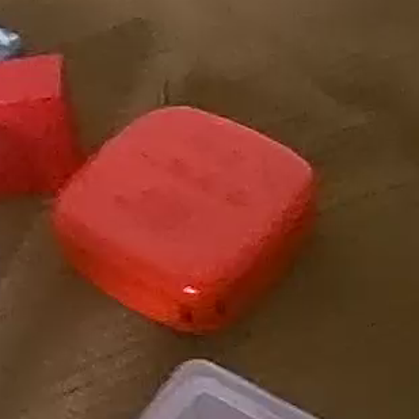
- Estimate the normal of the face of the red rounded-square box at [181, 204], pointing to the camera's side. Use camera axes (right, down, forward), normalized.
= [-0.07, -0.63, -0.77]
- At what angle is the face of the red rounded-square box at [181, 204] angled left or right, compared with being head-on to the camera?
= left by 7°
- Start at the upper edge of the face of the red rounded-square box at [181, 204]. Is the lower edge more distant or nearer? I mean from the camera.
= nearer
